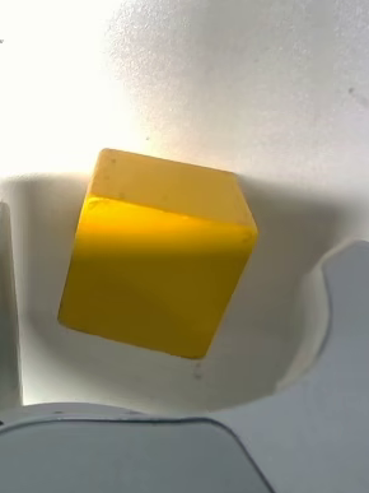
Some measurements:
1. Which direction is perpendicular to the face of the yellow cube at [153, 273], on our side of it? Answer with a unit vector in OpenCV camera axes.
(0.16, 0.35, -0.92)
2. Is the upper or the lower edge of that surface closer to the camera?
the upper edge
